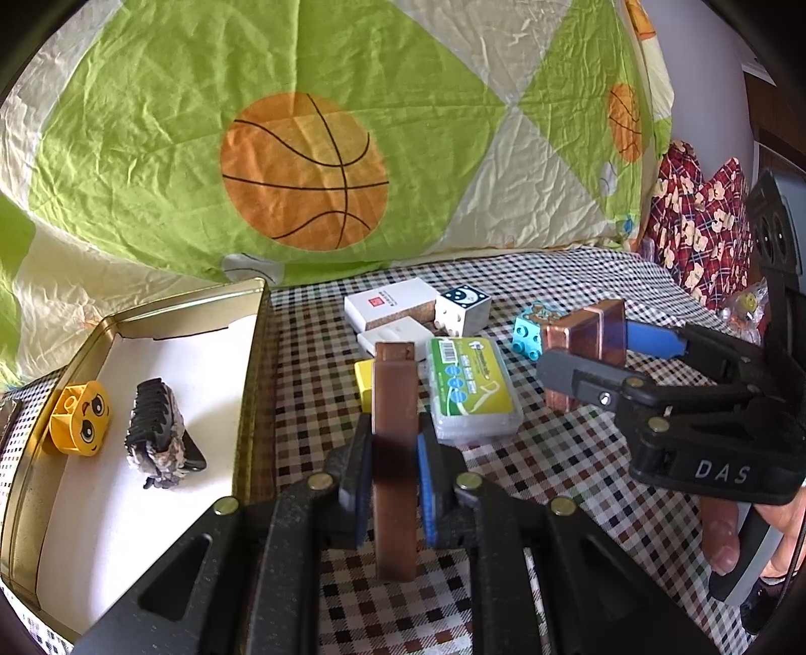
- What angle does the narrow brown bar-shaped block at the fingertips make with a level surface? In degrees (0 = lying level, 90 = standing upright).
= 43°
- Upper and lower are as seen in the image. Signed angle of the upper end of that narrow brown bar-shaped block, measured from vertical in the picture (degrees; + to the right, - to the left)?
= -1
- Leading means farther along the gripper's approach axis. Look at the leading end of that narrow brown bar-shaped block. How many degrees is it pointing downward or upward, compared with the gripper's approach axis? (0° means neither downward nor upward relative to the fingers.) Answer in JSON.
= {"direction": "up", "degrees": 66}
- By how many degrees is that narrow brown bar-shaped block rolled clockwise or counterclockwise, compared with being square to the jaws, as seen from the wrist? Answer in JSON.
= {"direction": "CCW", "degrees": 2}
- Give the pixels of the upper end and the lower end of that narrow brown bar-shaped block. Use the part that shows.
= (393, 342) and (399, 581)
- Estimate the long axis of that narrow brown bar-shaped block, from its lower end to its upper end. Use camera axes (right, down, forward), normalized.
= (-0.03, -0.98, 0.20)
